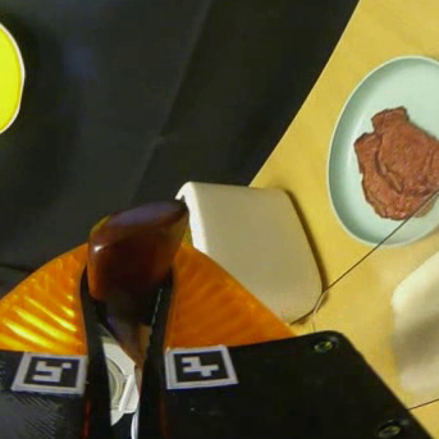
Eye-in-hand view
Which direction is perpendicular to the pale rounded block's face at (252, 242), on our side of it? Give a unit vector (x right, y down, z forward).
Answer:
(0.48, -0.56, -0.67)
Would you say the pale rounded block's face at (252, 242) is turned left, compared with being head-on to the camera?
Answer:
Nope
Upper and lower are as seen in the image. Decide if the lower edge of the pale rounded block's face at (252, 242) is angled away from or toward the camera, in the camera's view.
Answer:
Toward
